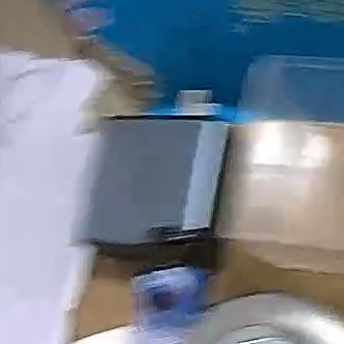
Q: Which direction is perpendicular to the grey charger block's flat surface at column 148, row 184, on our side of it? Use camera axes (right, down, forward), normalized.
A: x=-0.42, y=-0.35, z=-0.83
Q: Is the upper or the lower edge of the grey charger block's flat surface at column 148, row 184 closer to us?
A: The lower edge
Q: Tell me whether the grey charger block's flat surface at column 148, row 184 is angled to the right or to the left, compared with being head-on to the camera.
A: To the left
